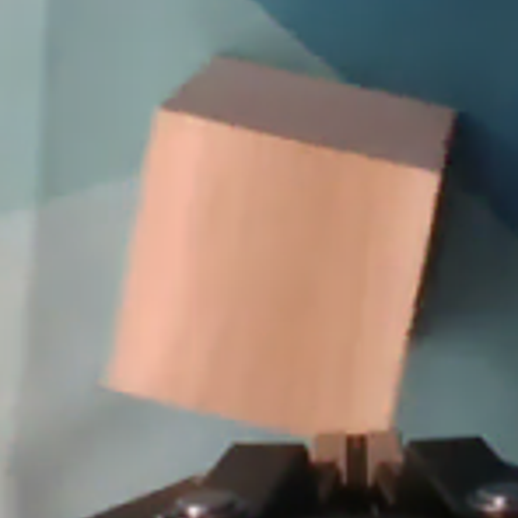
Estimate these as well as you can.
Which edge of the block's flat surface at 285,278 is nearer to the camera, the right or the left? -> Right.
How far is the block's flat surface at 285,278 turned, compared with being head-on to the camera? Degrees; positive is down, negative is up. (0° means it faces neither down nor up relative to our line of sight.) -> 19
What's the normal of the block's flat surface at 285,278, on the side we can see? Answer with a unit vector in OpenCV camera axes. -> [-0.17, 0.30, -0.94]
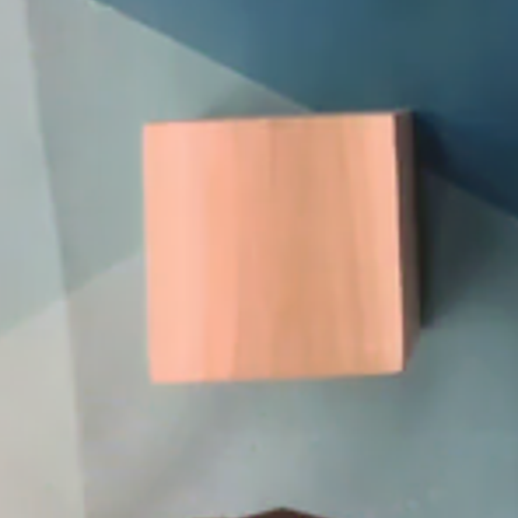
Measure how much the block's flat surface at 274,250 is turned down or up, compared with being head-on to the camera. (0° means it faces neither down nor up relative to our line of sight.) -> 6° down.
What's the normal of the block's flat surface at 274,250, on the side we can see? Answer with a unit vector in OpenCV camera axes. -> [-0.16, 0.11, -0.98]
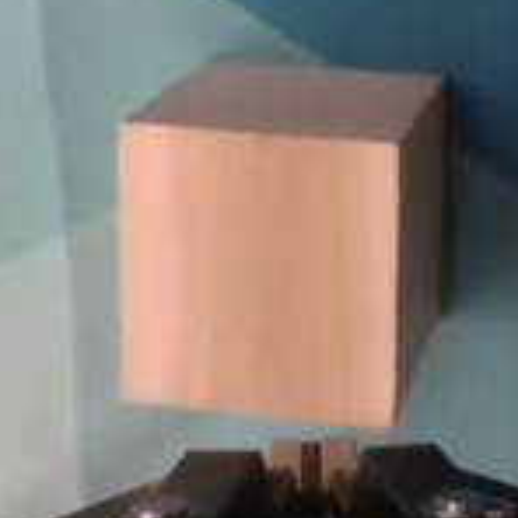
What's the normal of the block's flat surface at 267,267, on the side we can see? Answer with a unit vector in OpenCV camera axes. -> [-0.26, 0.33, -0.91]
